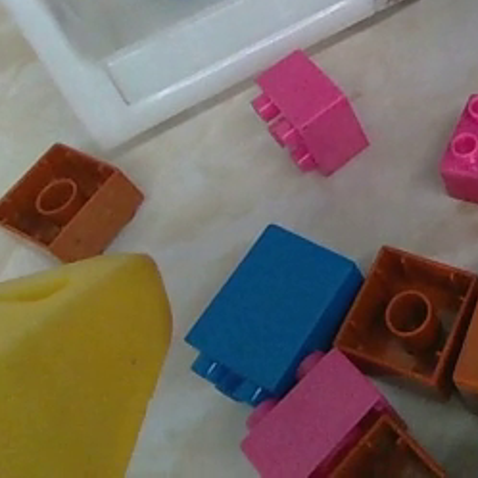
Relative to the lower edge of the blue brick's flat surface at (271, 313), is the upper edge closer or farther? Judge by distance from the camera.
farther

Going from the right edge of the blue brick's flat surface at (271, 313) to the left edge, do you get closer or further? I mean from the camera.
further

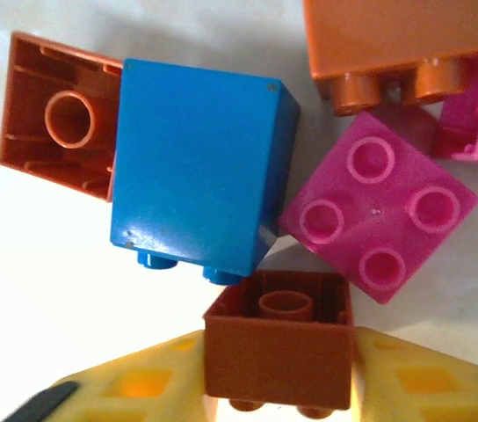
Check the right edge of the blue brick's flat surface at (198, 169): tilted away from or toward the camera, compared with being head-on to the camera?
toward the camera

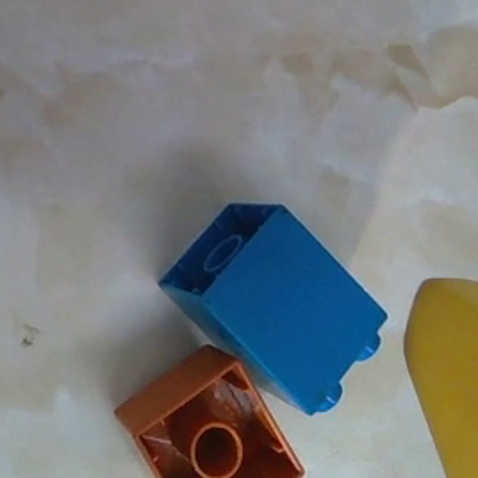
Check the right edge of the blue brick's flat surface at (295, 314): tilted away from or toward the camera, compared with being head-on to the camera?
away from the camera

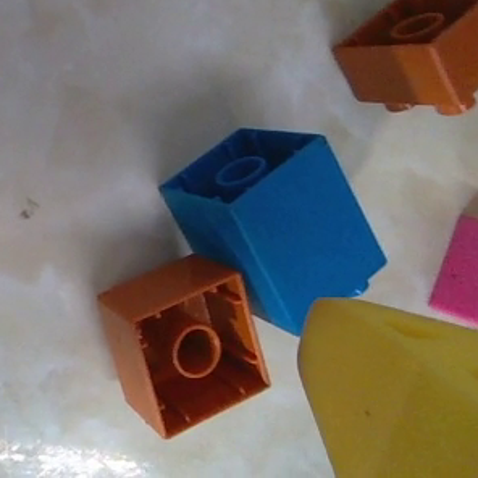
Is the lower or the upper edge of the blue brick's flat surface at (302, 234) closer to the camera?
the upper edge

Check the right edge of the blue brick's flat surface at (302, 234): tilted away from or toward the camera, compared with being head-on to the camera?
away from the camera

